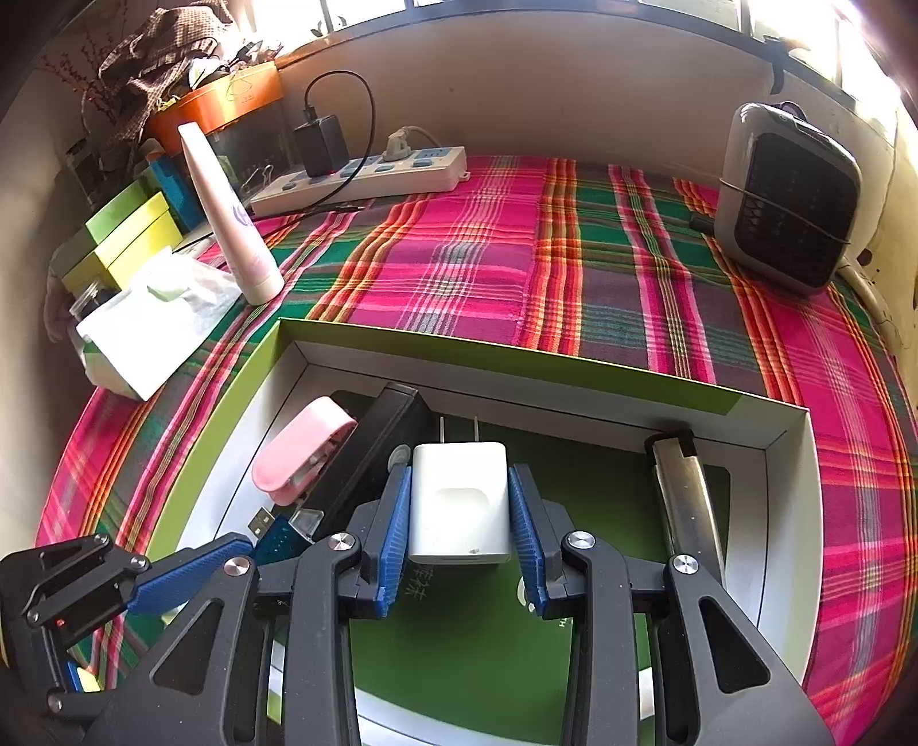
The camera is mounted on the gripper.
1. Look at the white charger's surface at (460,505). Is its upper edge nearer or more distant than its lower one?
More distant
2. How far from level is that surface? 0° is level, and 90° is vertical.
3 degrees
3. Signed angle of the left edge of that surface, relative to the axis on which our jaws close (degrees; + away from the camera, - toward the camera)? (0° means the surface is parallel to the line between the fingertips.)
5
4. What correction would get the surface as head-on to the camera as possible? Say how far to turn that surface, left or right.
Turn it 5 degrees right
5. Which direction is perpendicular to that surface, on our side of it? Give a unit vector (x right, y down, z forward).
[-0.08, -0.58, -0.81]
